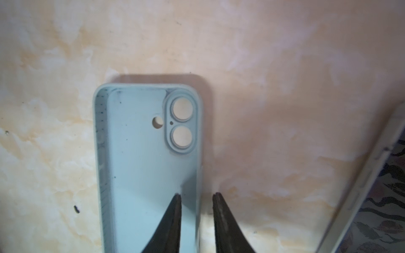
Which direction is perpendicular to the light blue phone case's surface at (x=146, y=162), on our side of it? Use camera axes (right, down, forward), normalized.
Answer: x=-0.09, y=0.17, z=-0.98
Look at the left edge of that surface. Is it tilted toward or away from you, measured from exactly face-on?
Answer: Away.
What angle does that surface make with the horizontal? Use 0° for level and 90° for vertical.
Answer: 2°.
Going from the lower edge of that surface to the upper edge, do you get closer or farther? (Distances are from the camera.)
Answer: Closer.
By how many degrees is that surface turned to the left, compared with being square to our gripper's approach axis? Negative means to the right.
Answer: 7
